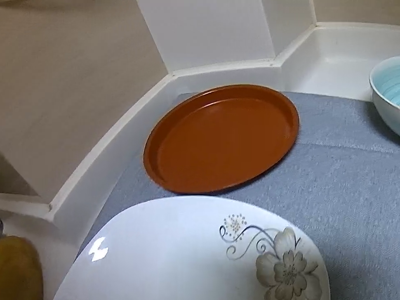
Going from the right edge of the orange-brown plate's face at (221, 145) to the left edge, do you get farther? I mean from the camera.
yes
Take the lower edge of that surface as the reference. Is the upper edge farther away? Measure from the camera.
yes
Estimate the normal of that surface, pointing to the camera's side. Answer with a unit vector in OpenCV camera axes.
(-0.32, -0.69, -0.64)
